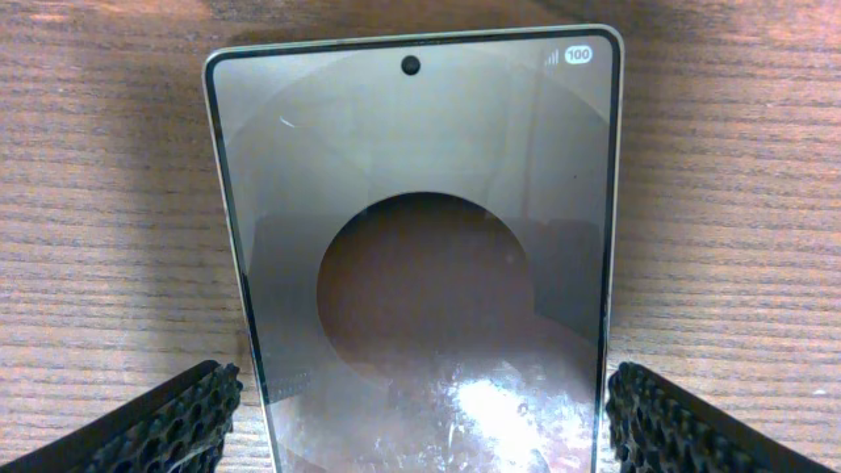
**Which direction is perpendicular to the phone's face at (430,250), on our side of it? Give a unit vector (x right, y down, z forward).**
[0.01, 0.25, -0.97]

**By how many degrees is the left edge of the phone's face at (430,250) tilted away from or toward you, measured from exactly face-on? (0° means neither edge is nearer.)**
2° toward me.

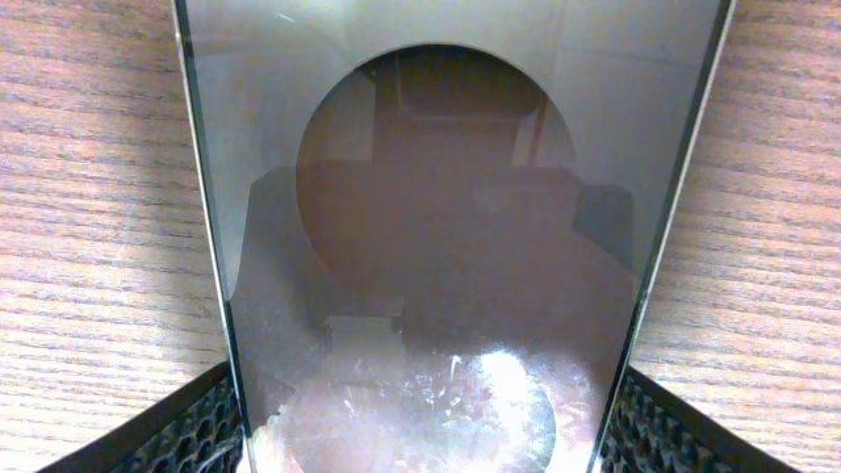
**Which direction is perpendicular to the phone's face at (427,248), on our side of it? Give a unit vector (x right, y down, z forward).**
[-0.01, 0.37, -0.93]

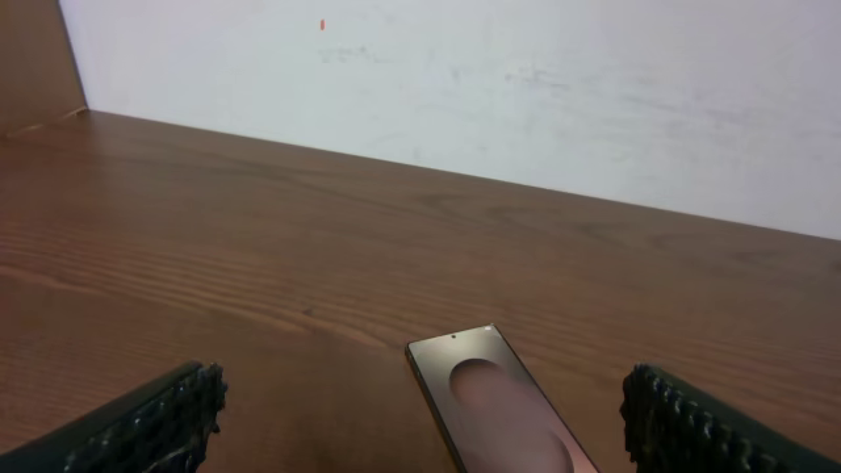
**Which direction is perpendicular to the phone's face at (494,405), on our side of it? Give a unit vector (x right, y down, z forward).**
[0.10, -0.83, -0.55]

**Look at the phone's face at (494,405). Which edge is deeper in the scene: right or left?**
The right edge.

